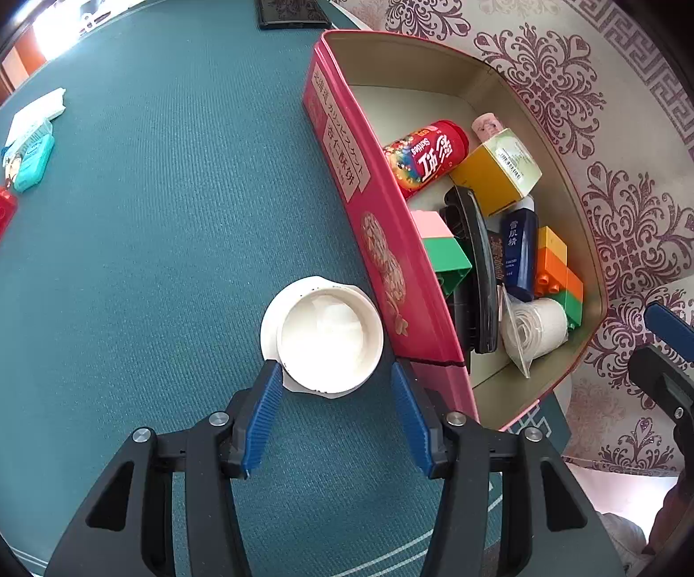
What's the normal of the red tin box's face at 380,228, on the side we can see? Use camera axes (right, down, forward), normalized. [-0.92, 0.28, -0.26]
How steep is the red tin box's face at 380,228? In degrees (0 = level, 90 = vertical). 89°.
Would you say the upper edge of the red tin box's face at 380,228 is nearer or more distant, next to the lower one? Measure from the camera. Nearer.
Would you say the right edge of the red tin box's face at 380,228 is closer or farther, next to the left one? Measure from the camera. Closer.
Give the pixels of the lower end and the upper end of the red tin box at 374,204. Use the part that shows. 430,377 and 299,42
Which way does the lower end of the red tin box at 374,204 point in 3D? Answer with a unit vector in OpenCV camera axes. [0.31, 0.95, -0.05]
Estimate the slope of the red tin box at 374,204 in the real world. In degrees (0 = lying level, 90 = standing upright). 2°.
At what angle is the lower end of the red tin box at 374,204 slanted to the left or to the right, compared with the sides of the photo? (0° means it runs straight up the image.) To the right by 21°.
